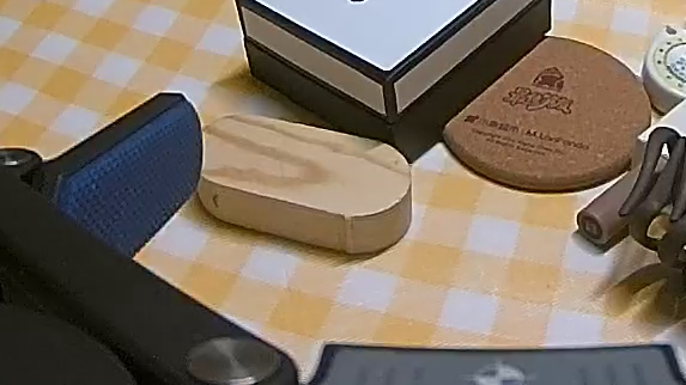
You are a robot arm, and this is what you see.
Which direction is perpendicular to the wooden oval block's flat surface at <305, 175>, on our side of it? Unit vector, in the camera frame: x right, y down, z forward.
x=-0.07, y=-0.65, z=-0.75
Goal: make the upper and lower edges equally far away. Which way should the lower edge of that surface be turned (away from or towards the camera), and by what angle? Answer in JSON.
{"turn": "away", "degrees": 42}
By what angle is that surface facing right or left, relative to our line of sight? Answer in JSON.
{"direction": "left", "degrees": 7}
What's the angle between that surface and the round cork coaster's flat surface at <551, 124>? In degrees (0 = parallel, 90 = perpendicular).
0 degrees
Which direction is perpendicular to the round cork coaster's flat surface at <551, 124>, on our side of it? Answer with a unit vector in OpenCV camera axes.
x=-0.07, y=-0.66, z=-0.75
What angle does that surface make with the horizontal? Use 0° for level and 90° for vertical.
4 degrees
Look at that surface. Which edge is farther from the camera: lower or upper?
The upper edge
